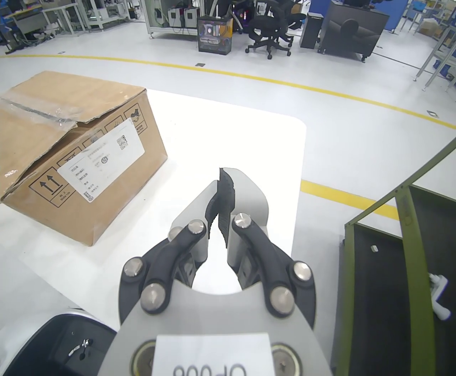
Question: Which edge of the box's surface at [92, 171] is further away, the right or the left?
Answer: right

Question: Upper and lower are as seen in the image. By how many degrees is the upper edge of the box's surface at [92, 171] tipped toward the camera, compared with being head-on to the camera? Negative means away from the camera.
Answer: 21

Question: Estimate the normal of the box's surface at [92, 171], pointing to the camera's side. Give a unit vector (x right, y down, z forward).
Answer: x=0.92, y=0.34, z=-0.20

